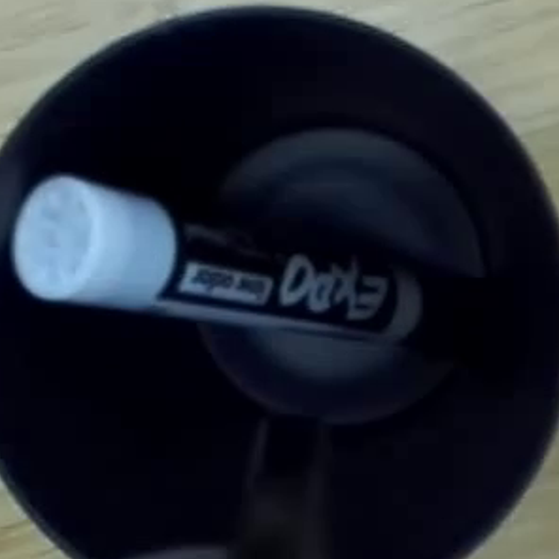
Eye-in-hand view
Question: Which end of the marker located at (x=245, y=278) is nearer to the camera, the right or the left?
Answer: left

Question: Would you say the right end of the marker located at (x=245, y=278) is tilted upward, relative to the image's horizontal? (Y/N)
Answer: N

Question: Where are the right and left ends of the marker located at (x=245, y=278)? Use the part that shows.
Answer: (x=467, y=319) and (x=12, y=236)

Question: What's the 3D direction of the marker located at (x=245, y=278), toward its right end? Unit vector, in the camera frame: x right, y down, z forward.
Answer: [0.65, 0.12, 0.75]

